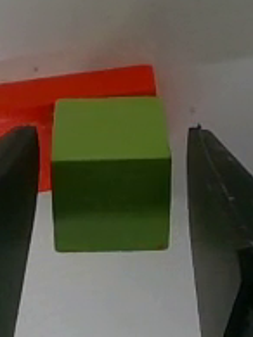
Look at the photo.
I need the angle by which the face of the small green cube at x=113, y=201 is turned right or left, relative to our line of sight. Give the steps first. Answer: Normal (right, down, forward): x=0.05, y=0.49, z=-0.87
Result: 2° right
